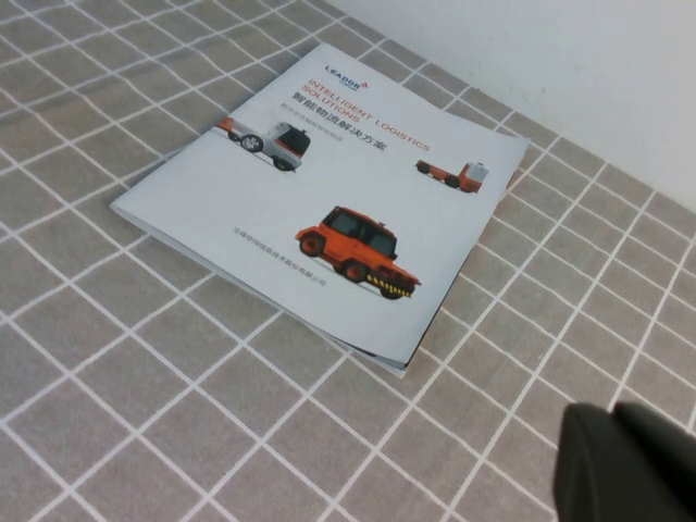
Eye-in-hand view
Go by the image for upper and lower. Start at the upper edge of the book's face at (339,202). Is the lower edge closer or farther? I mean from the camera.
Closer.
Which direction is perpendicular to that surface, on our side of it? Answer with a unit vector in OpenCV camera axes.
(0.25, -0.65, -0.72)
